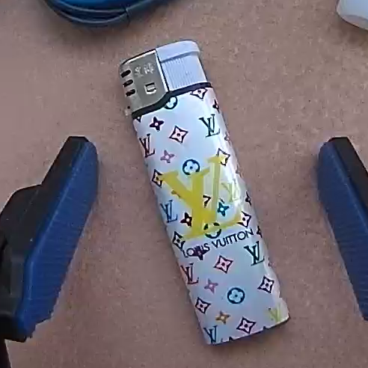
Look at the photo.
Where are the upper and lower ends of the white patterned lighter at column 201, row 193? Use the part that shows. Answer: column 155, row 48 and column 250, row 335
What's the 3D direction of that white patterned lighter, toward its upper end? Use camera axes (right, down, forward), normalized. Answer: (-0.30, -0.95, 0.04)
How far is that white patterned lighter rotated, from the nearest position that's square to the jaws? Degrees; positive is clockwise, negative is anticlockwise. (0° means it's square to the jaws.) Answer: -22
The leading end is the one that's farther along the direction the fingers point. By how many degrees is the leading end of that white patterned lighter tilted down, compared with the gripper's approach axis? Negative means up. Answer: -54
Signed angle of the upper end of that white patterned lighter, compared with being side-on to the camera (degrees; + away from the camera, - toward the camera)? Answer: 1
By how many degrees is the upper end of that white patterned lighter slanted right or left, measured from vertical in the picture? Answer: 18 deg left.
